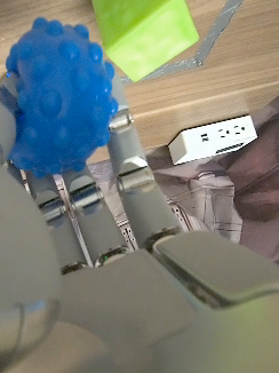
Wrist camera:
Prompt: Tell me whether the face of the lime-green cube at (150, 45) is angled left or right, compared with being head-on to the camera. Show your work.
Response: Normal (right, down, forward): [0.25, 0.94, -0.23]
Result: Right.

